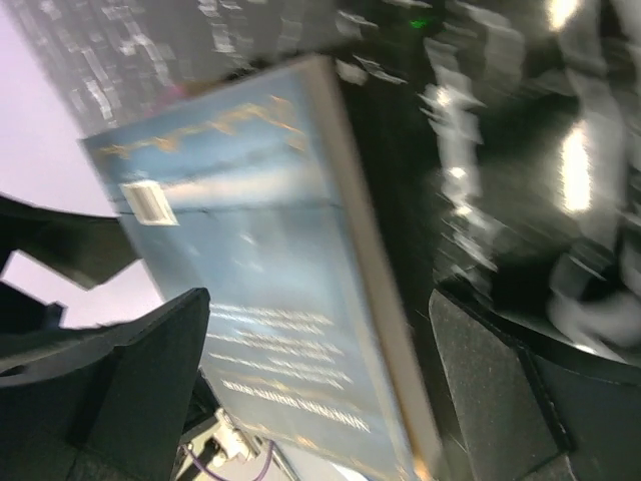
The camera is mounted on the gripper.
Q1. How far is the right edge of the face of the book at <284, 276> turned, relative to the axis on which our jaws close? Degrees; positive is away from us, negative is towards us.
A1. -30

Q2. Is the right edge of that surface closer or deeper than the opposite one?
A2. closer

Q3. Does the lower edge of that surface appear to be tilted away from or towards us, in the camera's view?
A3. away

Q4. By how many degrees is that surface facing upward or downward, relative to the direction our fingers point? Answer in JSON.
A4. {"direction": "up", "degrees": 16}

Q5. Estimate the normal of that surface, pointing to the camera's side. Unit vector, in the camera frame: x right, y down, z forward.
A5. x=-0.50, y=0.48, z=-0.72

